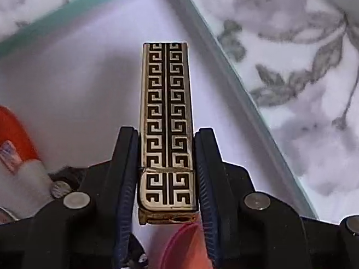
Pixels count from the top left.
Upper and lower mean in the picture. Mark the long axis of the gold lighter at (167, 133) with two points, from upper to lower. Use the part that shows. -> (165, 42) and (169, 224)
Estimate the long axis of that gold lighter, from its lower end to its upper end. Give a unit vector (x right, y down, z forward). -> (-0.04, -0.82, 0.56)
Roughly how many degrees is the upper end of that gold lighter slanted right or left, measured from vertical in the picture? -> Left by 1°.
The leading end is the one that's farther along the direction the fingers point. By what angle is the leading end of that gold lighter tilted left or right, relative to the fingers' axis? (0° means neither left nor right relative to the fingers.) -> Left by 1°.
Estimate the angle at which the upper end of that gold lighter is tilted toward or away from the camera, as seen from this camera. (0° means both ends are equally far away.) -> Away from the camera by 38°.
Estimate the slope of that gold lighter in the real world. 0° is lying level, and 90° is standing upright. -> 21°.
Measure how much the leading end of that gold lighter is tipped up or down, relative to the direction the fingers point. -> Up by 26°.
